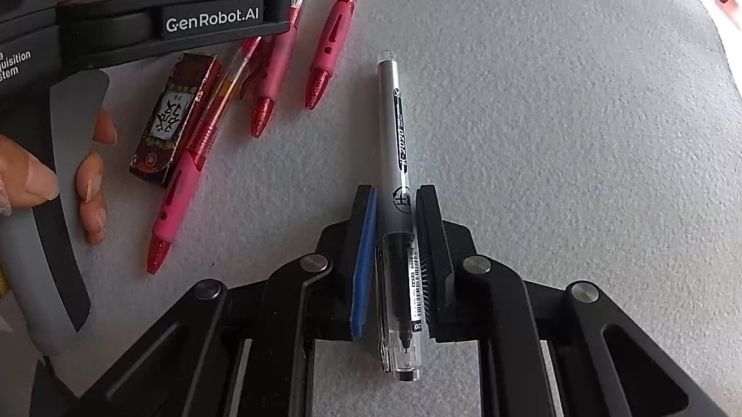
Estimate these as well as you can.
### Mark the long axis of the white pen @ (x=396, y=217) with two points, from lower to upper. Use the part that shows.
(x=404, y=381) and (x=388, y=51)

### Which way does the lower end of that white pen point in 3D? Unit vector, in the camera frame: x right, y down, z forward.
x=0.01, y=0.94, z=-0.33

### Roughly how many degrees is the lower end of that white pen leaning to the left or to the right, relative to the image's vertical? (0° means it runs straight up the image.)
right by 3°

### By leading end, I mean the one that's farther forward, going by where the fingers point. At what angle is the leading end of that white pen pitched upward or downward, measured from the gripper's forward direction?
up by 40°

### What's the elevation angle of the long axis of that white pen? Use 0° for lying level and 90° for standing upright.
8°

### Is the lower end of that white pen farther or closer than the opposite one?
closer

